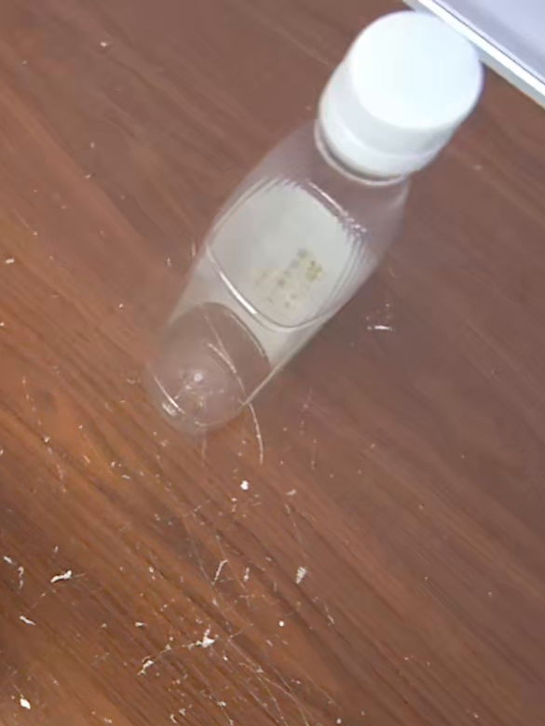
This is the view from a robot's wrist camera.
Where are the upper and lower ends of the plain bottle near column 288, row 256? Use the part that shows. column 457, row 30 and column 166, row 418
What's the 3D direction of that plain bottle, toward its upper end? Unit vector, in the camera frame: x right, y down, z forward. [0.45, -0.51, -0.73]
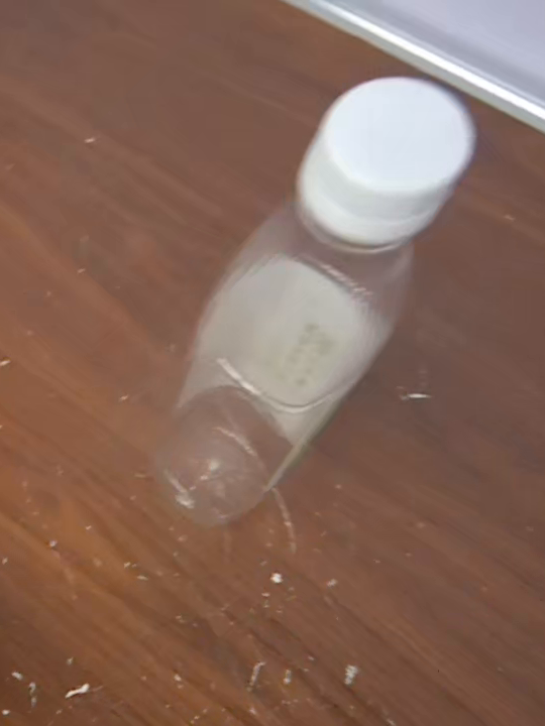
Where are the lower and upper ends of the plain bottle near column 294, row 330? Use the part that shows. column 190, row 516 and column 431, row 83
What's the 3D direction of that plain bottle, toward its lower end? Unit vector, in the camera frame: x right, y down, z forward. [-0.33, 0.65, 0.69]
